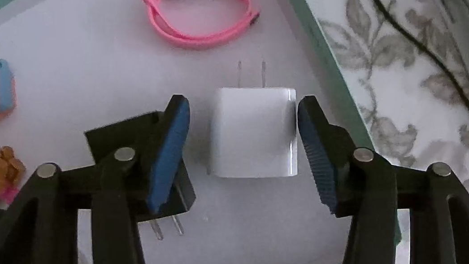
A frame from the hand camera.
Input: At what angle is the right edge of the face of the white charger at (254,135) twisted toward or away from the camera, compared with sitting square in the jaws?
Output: Toward by 1 degree
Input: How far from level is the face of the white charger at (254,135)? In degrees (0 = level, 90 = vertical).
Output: 1 degree
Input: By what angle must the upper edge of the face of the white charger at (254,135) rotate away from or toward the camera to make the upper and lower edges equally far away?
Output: Turn it away from the camera by 2 degrees
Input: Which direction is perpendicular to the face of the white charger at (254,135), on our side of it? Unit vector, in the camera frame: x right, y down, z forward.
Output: [-0.03, 0.03, -1.00]
